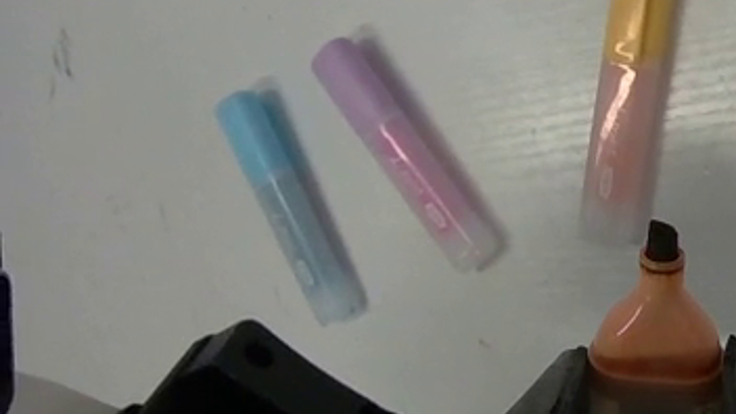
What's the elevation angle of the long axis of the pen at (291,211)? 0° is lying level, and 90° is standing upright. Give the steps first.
Ends: upper (236,93); lower (343,321)
Axis, lower to upper (right, down, forward): [-0.39, -0.91, 0.12]
Up: [-0.66, 0.14, -0.73]
Result: 3°
